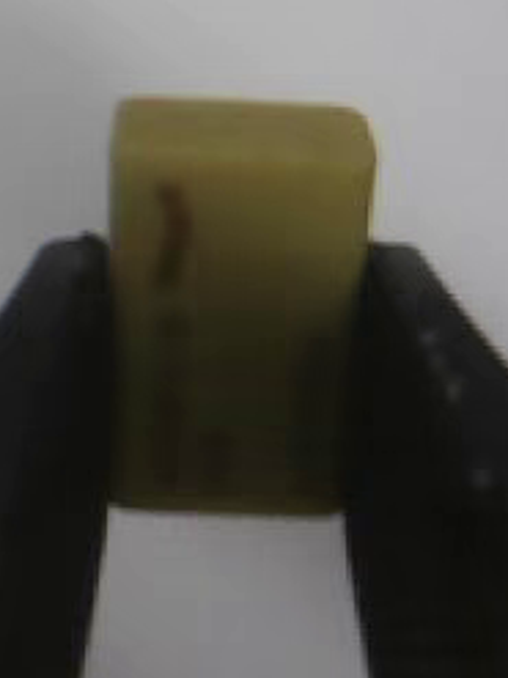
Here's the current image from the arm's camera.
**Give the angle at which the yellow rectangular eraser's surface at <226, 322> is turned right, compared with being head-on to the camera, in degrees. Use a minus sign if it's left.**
4

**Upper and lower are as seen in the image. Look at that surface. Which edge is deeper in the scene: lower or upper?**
Lower

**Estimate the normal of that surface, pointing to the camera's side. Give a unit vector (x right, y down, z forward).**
x=0.08, y=0.58, z=-0.81

